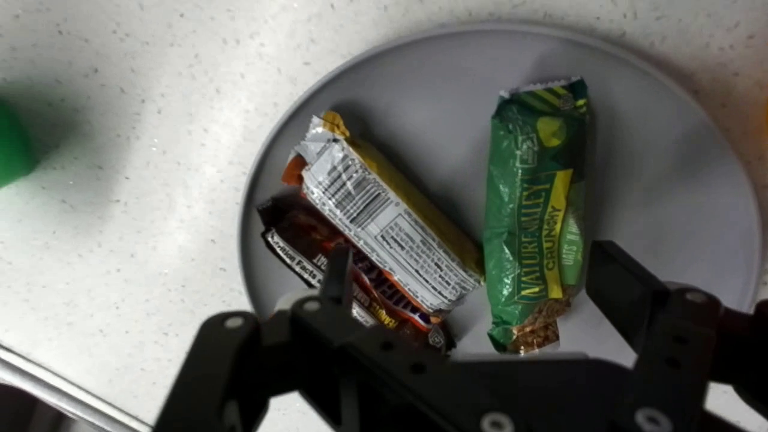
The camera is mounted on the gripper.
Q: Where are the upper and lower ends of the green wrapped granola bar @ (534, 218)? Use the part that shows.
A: (543, 78) and (524, 357)
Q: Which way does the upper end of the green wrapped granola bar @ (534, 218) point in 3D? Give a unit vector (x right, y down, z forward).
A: x=-0.04, y=-0.96, z=-0.29
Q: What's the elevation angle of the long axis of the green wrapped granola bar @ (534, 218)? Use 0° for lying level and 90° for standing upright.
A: 8 deg
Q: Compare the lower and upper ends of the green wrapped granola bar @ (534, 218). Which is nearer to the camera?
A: the upper end
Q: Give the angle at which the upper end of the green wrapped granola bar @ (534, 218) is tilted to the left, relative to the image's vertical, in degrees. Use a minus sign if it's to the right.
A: -4
